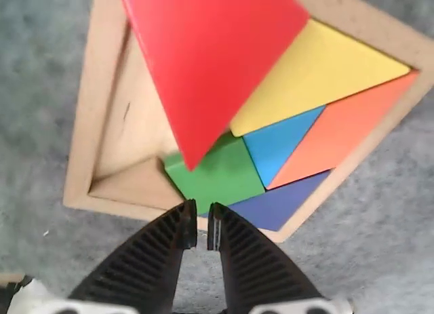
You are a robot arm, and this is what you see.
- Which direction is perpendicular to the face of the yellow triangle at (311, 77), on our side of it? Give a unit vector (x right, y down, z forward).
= [0.09, 0.66, -0.75]
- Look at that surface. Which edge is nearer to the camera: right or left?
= the left edge
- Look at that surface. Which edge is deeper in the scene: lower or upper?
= the lower edge
